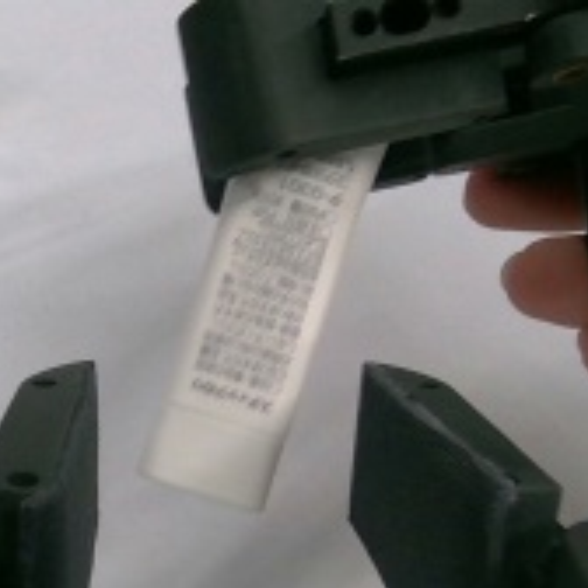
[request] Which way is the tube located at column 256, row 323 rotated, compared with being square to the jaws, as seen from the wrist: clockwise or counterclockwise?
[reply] clockwise
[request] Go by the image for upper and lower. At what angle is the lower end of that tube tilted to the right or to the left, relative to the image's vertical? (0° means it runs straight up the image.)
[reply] to the left by 17°
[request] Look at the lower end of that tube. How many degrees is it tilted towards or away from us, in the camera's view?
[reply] towards us by 4°
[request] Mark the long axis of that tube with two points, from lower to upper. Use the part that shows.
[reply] column 203, row 495 and column 312, row 139
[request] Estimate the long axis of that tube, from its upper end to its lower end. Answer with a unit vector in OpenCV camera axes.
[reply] [-0.29, 0.95, -0.12]
